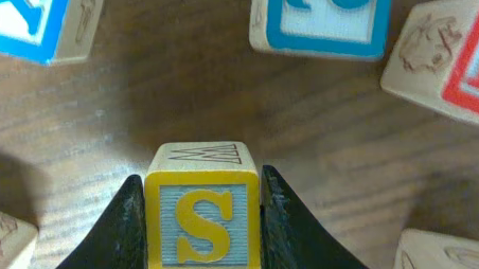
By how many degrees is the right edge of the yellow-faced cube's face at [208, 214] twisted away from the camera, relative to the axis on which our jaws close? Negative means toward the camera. -3
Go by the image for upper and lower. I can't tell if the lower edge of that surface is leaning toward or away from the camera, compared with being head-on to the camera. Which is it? away
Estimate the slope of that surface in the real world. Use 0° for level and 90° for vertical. 3°
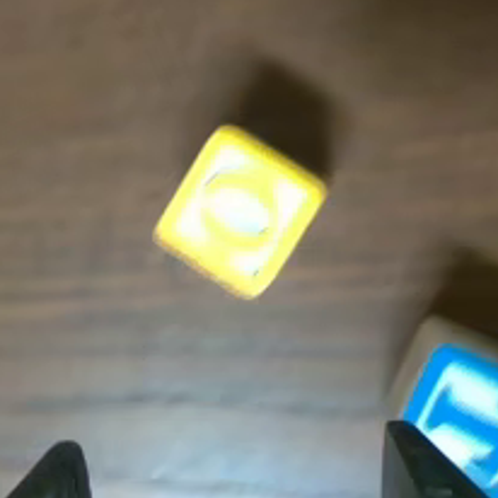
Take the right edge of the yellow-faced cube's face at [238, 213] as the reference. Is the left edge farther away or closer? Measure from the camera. farther away
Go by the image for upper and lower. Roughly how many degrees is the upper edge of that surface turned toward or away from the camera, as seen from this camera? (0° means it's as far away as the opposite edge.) 4° toward
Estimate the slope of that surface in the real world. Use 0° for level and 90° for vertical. 1°
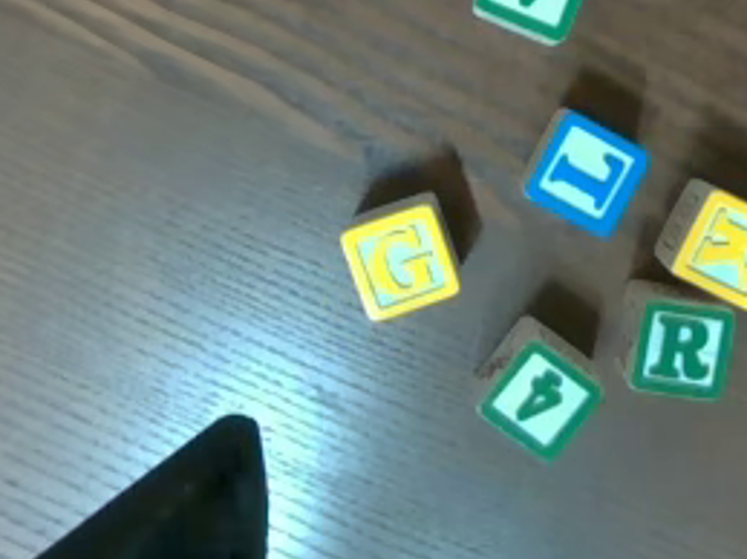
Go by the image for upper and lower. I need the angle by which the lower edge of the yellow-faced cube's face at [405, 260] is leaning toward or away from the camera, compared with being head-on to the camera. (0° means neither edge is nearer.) 12° away
